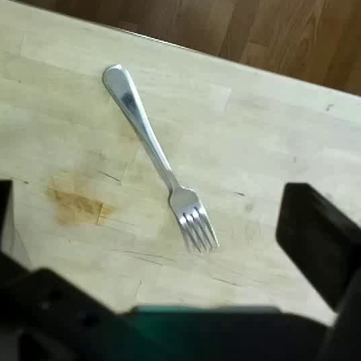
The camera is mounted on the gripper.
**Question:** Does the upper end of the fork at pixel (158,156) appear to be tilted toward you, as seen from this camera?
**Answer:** Yes.

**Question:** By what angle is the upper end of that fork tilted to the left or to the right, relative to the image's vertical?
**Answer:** To the left by 28 degrees.

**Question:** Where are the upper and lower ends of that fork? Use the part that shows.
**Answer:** (109,66) and (209,251)

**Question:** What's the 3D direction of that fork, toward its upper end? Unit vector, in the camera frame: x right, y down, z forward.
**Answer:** [-0.43, -0.83, -0.36]

